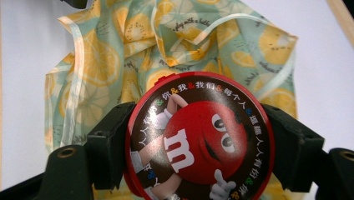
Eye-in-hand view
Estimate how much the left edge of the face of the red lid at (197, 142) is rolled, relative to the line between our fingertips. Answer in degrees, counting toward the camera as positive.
1
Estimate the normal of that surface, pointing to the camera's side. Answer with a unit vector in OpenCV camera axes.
(0.02, -0.11, -0.99)
